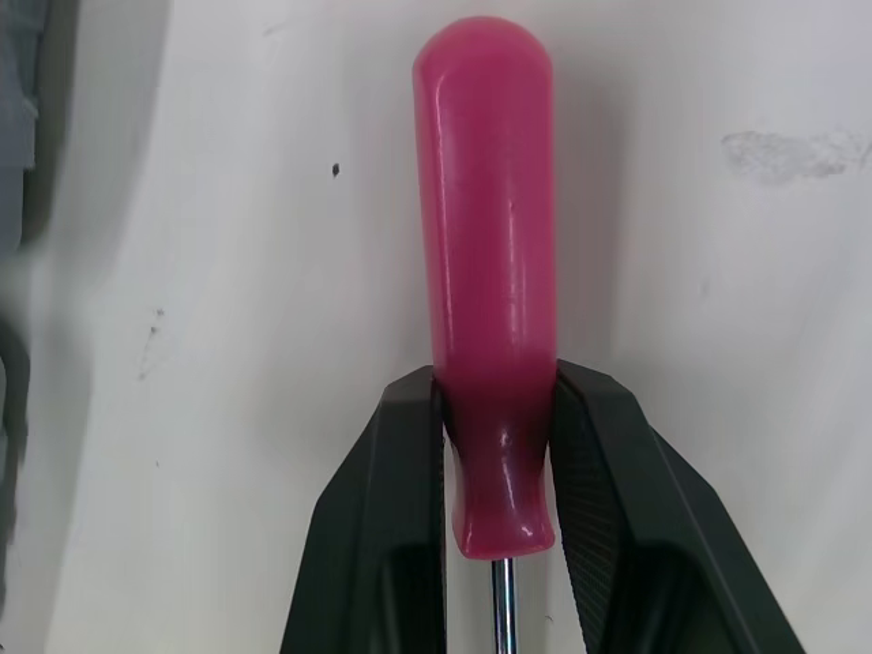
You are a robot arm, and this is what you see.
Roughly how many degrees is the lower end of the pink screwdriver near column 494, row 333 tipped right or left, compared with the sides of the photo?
right by 3 deg
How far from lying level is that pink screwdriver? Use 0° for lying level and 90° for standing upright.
1 deg
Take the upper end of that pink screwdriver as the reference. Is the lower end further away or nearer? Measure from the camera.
further away
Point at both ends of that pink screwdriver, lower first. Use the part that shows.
column 511, row 653 and column 475, row 17
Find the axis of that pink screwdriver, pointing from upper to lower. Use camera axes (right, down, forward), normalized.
[0.08, 0.97, 0.23]
